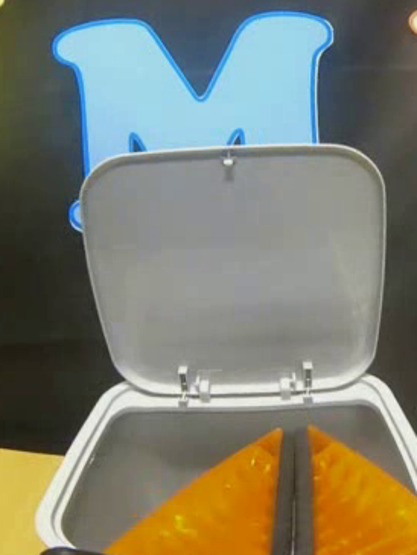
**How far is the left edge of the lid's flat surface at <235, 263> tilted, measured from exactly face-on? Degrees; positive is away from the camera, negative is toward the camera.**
0

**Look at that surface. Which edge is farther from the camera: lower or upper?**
The lower edge

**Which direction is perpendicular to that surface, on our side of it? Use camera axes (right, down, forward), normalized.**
(-0.04, 0.39, -0.92)

